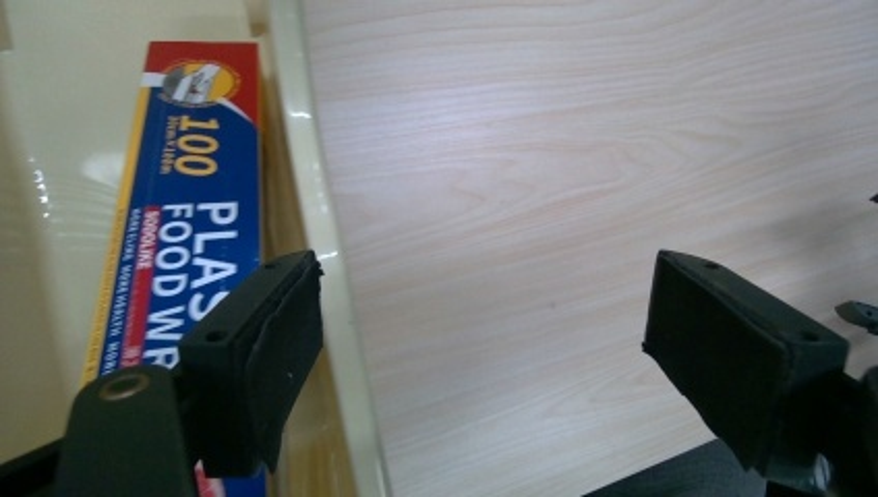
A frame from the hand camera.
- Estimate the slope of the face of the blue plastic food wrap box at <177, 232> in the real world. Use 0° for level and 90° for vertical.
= 33 degrees.
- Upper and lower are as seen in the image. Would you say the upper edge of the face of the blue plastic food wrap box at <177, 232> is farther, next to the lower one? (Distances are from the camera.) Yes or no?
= Yes.
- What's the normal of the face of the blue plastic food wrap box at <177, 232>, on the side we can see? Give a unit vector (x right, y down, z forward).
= [0.18, -0.53, -0.83]
